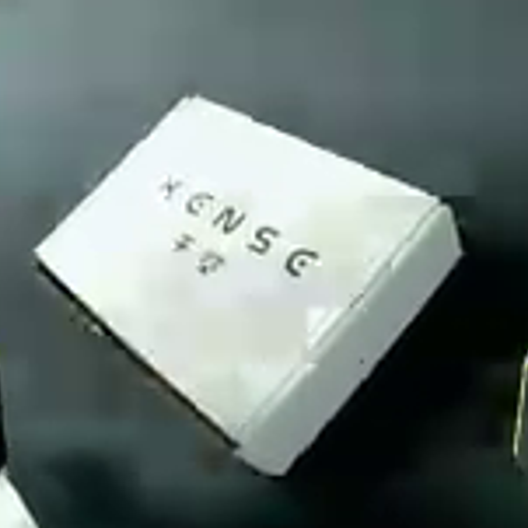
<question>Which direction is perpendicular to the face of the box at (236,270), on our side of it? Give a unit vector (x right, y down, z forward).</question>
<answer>(-0.41, -0.54, -0.73)</answer>
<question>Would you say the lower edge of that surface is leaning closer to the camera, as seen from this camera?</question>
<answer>Yes.</answer>
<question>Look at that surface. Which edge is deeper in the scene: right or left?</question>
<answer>Left.</answer>
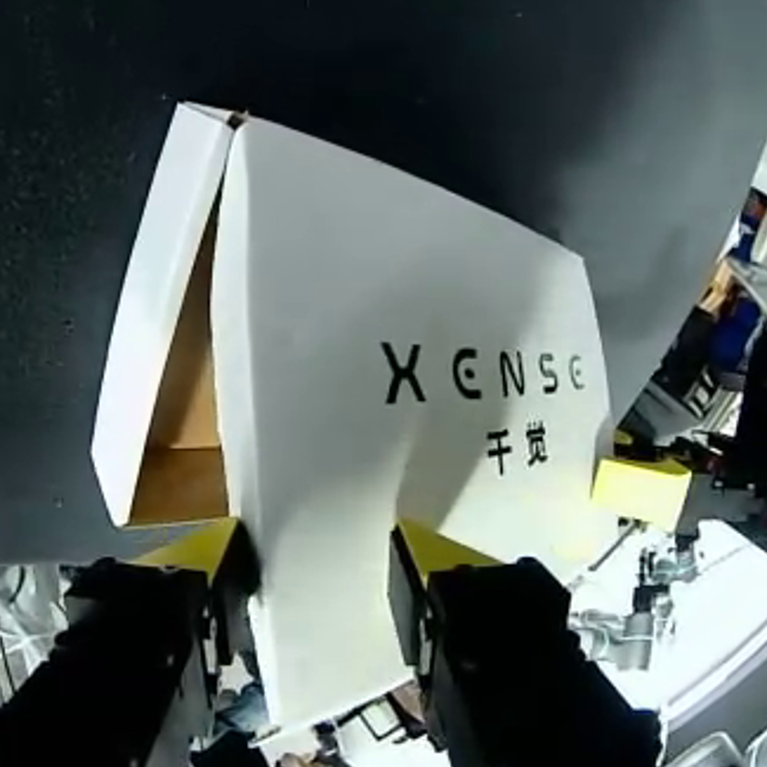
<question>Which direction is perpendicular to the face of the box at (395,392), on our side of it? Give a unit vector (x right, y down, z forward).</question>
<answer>(0.70, 0.00, -0.71)</answer>
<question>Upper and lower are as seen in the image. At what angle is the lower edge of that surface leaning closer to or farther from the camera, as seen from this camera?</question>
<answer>1 degree farther.</answer>
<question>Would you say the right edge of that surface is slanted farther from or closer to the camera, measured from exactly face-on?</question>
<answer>Farther.</answer>
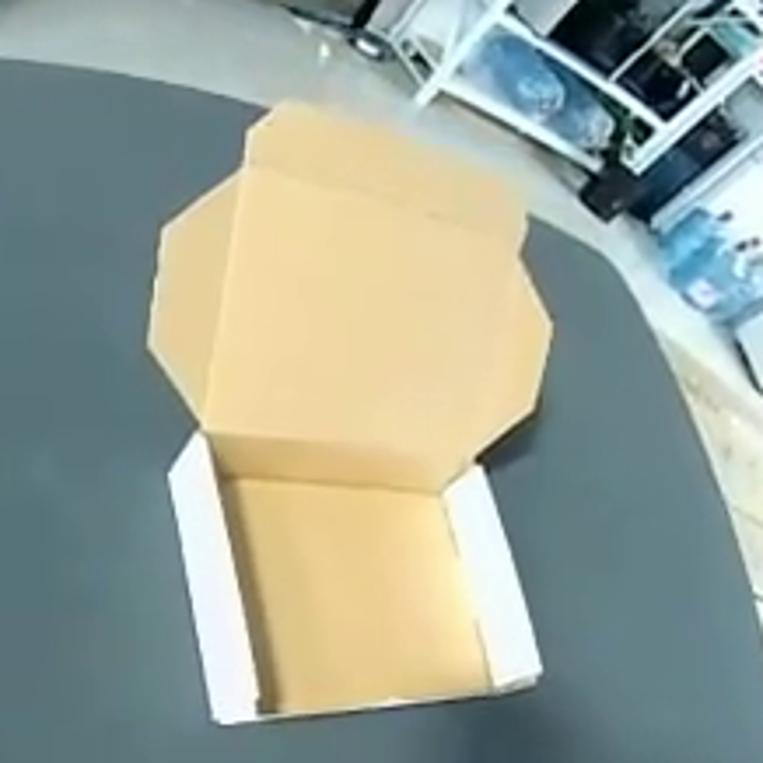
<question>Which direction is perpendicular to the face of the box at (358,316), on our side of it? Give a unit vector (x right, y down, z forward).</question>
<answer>(0.59, 0.21, -0.78)</answer>
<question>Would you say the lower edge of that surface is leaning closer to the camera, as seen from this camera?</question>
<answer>No.</answer>
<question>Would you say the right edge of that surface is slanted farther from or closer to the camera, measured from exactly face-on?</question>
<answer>Farther.</answer>
